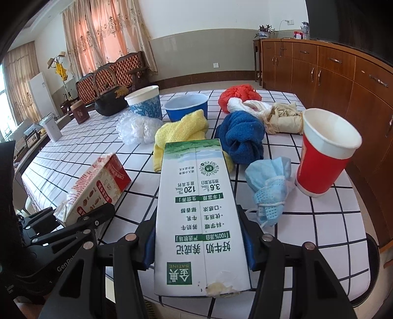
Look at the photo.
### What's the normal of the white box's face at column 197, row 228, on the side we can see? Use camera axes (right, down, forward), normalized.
[-0.11, -0.72, -0.69]

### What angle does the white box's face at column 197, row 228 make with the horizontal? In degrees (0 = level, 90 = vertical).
4 deg

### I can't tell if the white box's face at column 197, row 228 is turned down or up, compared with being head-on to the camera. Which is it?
up

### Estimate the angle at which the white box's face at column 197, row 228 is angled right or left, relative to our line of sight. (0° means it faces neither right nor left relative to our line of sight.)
left by 6 deg

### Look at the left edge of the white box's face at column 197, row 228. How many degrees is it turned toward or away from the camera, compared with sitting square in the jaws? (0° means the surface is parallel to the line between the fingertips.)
away by 6 deg

